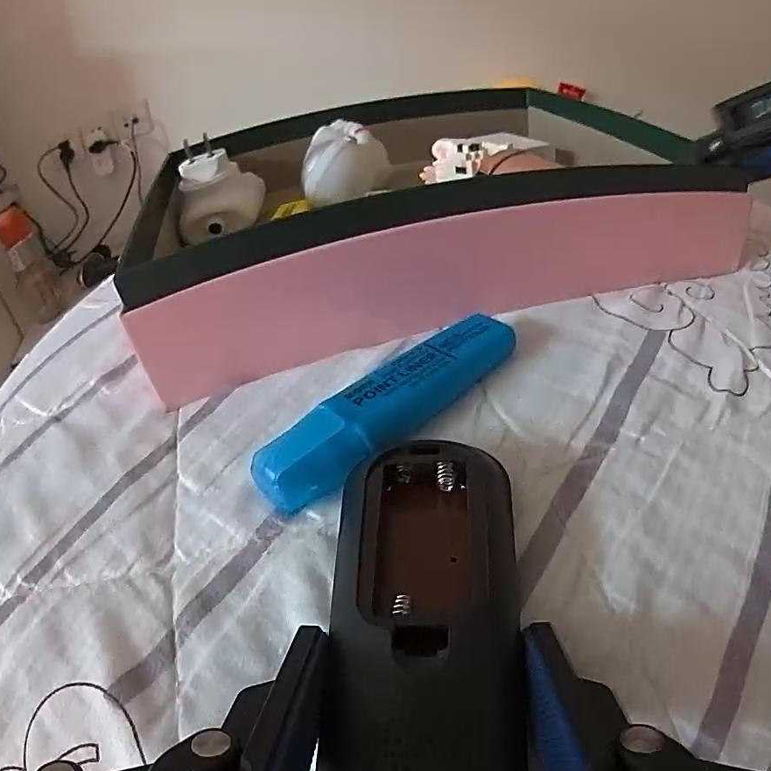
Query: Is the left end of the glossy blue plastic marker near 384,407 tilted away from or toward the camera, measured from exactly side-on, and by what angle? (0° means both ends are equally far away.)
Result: 33 degrees toward the camera
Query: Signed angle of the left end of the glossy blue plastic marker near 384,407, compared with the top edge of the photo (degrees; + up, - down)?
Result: -37
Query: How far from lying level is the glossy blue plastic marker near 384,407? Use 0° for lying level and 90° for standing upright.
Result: 3 degrees
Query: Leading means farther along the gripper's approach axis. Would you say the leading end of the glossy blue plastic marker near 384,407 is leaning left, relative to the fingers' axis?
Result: no
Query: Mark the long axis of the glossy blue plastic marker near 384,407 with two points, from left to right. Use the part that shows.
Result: 264,499 and 506,319
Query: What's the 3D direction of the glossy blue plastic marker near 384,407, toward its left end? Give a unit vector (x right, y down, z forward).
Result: x=-0.69, y=0.49, z=-0.53
